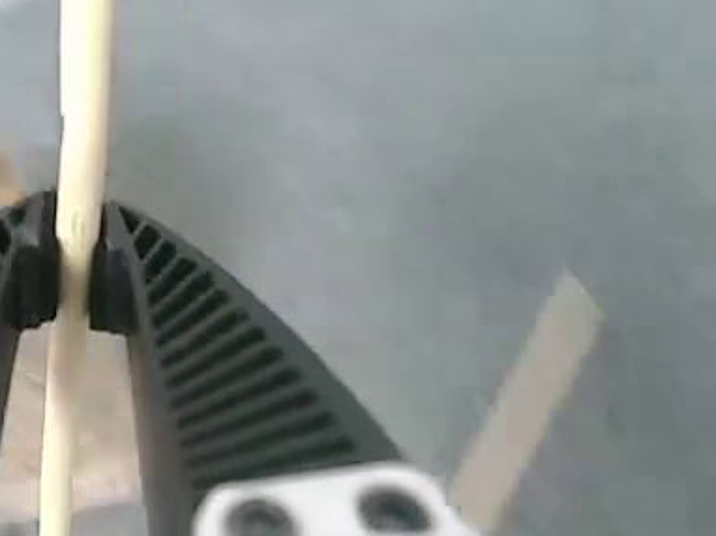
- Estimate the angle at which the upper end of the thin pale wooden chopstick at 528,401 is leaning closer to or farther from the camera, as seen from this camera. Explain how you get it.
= Ends: upper 591,284; lower 464,521
Axis, lower to upper (right, down, forward): (0.52, -0.81, 0.27)
Result: 15° farther
